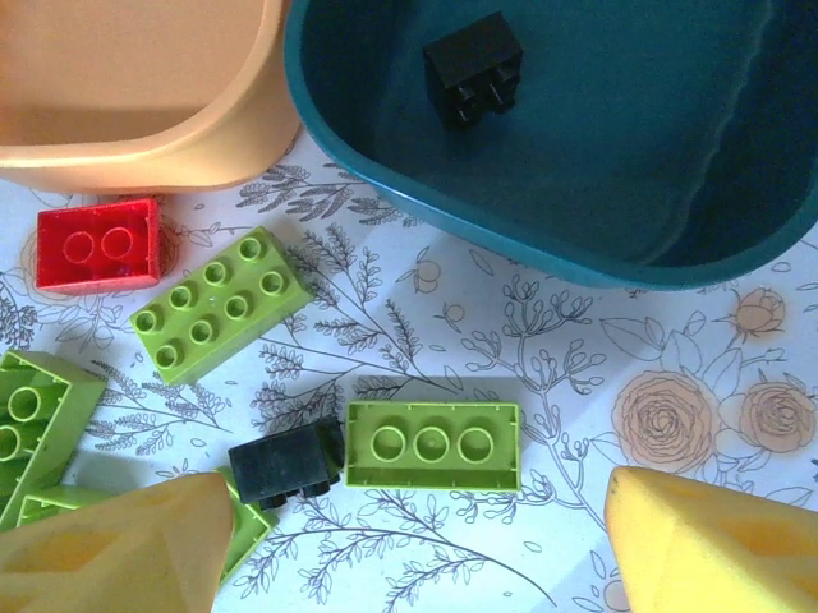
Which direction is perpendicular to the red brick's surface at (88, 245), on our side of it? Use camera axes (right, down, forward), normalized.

[0.00, -0.05, -1.00]

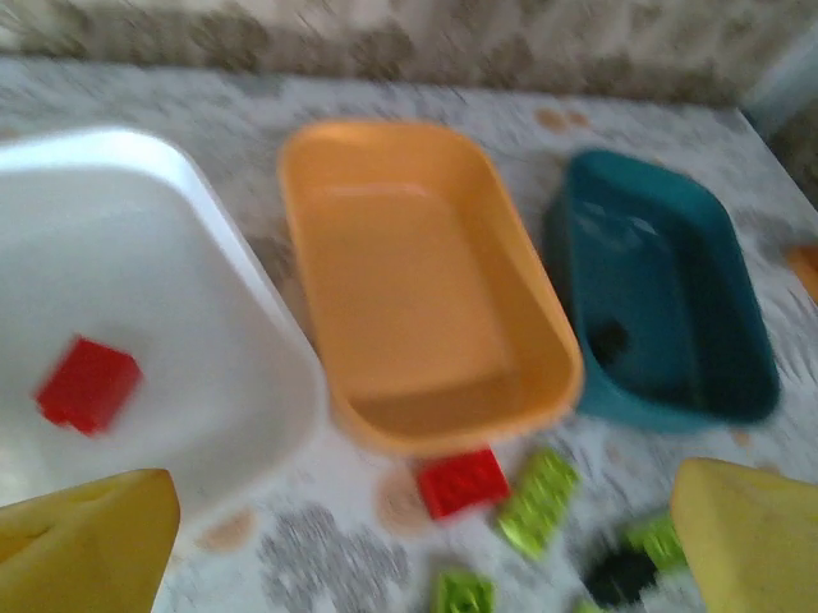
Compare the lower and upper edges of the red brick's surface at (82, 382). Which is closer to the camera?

lower

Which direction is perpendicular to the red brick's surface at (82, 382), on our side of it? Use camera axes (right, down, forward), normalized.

[0.26, -0.49, -0.83]

